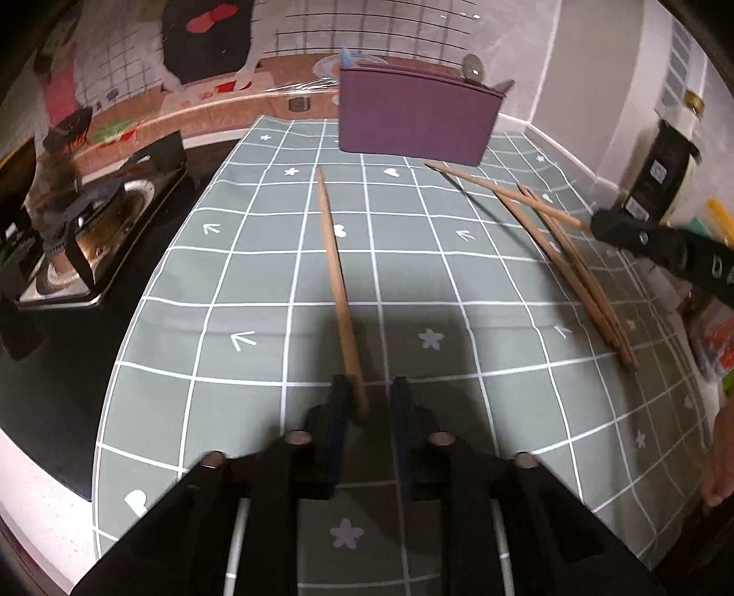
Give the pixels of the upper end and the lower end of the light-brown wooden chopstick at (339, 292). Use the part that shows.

(318, 166) and (363, 419)

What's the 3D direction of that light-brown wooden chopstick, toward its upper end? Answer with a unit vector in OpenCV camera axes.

(-0.19, -0.77, 0.61)

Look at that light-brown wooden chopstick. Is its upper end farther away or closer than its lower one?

farther away

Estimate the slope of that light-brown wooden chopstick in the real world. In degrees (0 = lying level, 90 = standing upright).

1°

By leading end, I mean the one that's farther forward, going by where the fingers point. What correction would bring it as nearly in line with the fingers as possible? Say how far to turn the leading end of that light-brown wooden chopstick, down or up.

turn it 39° down

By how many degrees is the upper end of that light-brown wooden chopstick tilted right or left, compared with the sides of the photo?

10° left

